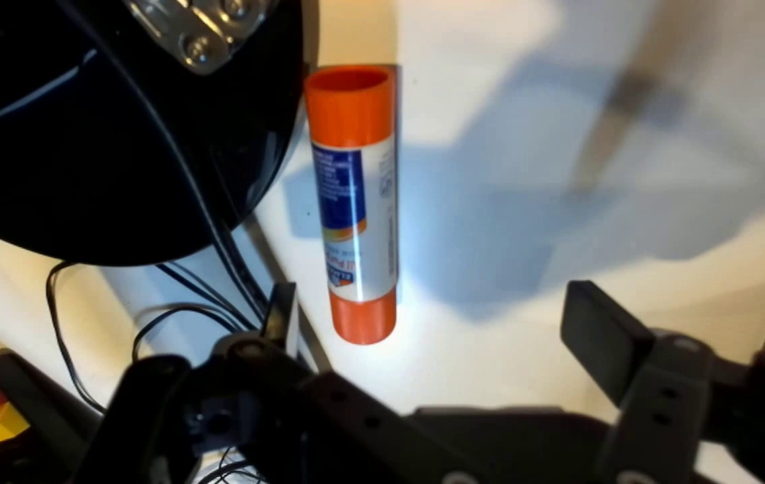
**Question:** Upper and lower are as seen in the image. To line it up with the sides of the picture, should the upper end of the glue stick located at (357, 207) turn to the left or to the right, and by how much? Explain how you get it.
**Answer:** Ends: upper (346, 65); lower (368, 343)
Result: turn it 5 deg to the right

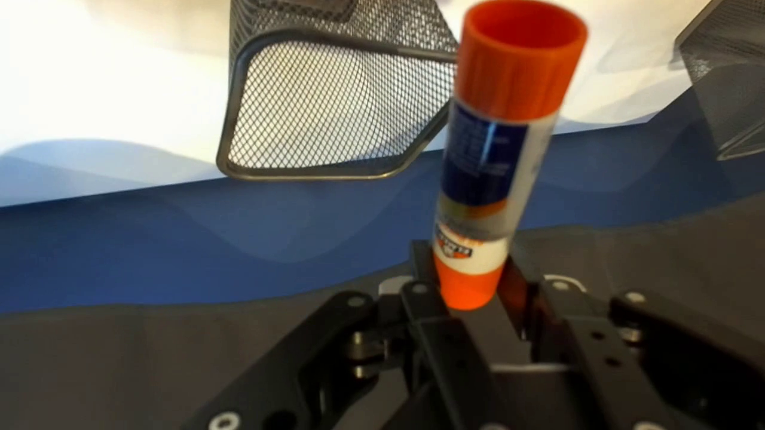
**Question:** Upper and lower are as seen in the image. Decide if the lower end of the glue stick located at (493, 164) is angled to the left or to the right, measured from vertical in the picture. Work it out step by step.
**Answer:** Ends: lower (454, 308); upper (539, 1)
Result: to the left

